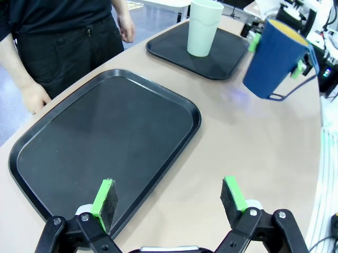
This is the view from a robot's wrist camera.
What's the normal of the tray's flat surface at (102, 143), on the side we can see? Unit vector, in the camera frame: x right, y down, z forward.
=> [0.10, -0.61, -0.79]
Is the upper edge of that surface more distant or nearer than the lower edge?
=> More distant
